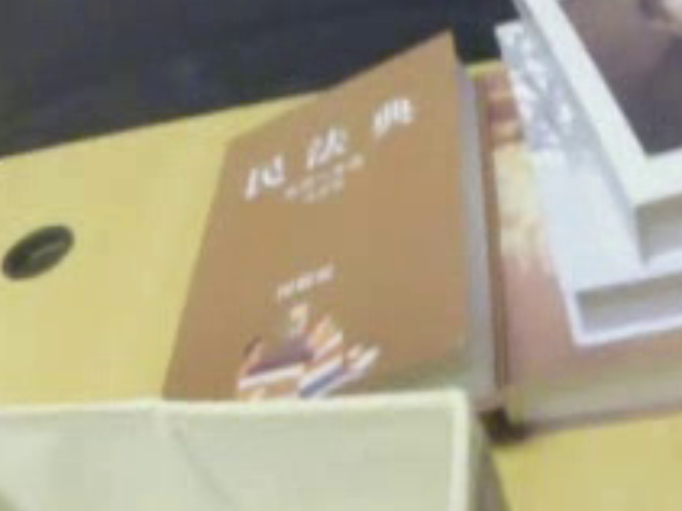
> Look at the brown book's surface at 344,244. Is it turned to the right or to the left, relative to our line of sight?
to the left
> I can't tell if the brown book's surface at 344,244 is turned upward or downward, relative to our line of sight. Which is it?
upward
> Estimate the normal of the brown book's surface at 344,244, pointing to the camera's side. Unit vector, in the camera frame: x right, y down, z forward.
[-0.59, -0.63, -0.51]
